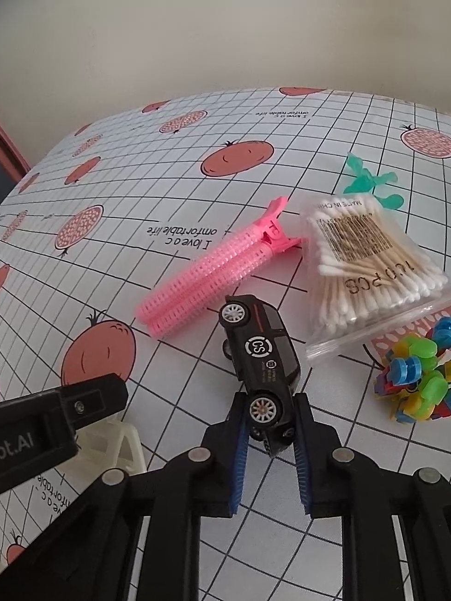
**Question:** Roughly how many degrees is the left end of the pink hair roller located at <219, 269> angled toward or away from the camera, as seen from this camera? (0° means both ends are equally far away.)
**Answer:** Toward by 4 degrees.

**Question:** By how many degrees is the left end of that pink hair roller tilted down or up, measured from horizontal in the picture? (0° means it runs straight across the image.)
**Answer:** Down by 37 degrees.

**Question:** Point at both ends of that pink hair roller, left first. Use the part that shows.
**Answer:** <144, 328> and <299, 213>

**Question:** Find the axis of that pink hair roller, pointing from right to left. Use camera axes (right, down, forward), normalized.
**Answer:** [-0.80, 0.60, -0.01]

